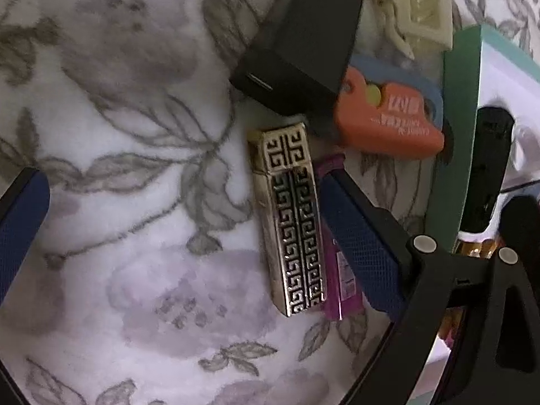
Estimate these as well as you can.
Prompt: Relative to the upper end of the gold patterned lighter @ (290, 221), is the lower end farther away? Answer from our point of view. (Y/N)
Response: Y

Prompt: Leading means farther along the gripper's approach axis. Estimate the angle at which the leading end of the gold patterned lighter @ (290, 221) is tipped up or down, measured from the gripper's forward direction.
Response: 65 degrees up

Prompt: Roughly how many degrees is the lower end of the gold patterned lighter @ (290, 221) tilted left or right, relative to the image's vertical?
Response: 8 degrees right

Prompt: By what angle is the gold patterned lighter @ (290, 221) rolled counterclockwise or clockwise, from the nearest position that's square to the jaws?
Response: 11 degrees counterclockwise

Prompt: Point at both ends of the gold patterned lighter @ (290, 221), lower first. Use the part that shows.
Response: (300, 314) and (275, 127)

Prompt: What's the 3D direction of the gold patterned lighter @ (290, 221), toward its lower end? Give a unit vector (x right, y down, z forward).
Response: [0.16, 0.96, 0.23]

